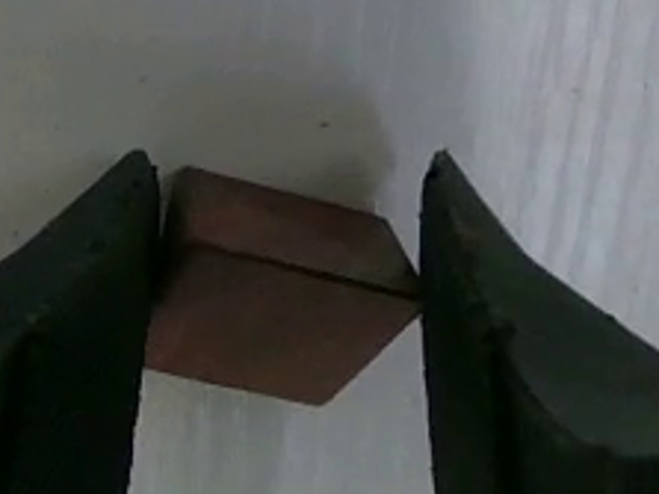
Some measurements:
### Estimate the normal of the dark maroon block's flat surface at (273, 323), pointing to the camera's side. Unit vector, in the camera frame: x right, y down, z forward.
[0.01, 0.75, -0.66]

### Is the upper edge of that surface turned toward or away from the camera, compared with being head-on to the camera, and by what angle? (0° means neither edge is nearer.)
52 degrees toward

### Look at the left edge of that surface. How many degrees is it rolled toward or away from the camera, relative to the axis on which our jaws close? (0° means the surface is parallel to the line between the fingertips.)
1 degree toward

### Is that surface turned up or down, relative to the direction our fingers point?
up

